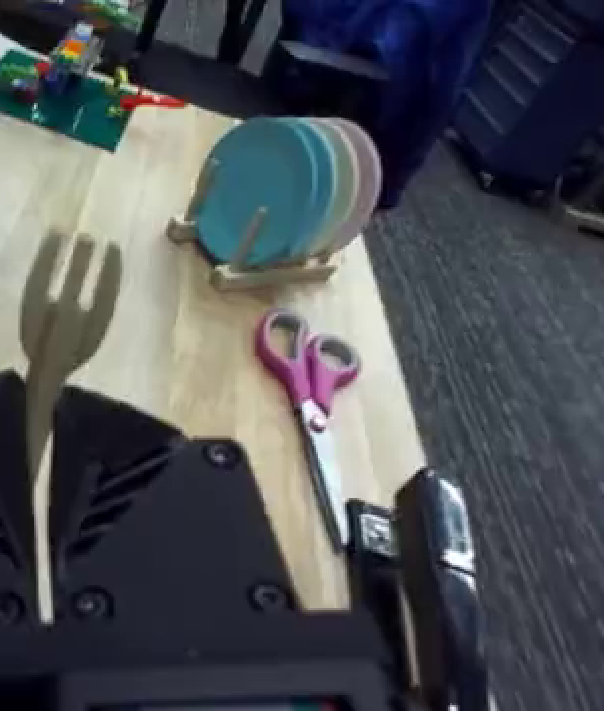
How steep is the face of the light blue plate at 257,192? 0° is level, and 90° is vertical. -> 80°
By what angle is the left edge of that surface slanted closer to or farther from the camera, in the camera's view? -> 36° farther
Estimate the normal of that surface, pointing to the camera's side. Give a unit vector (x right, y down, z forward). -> (-0.53, 0.06, -0.84)
